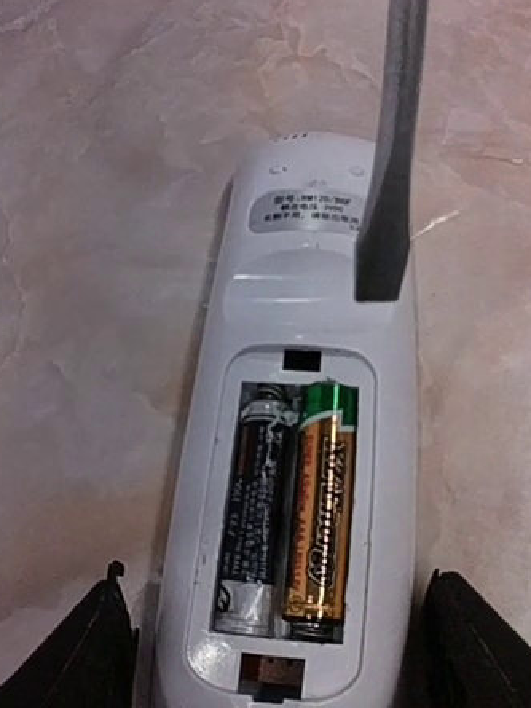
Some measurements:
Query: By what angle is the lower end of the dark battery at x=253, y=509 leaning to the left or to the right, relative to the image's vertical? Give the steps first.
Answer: Ends: lower x=240, y=634; upper x=267, y=384
Result: 6° left
